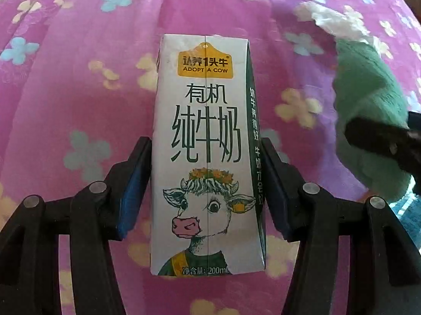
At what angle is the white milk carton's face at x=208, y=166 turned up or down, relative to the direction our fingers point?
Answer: 42 deg up
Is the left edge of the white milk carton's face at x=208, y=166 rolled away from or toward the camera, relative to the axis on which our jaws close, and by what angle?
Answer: 4 deg toward the camera
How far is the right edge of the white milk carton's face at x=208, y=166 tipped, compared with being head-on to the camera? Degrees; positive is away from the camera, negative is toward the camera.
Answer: 5
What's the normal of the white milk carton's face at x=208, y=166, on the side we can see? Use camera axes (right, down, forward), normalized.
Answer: [0.10, -0.16, -0.98]
